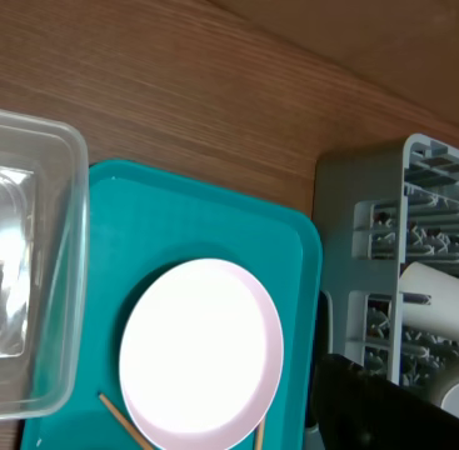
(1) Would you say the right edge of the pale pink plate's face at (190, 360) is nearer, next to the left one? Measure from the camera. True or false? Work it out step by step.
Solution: Normal (right, down, forward): (0.60, -0.06, -0.80)
Result: false
